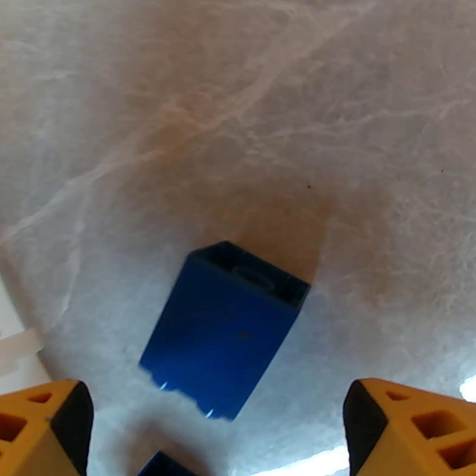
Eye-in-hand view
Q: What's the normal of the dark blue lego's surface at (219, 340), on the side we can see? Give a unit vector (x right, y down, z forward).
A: [-0.21, 0.14, -0.97]
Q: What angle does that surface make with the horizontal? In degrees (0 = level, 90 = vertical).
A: 4 degrees
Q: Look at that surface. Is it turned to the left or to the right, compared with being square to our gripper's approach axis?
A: To the left
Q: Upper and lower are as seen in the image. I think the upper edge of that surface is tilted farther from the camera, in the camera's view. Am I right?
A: No
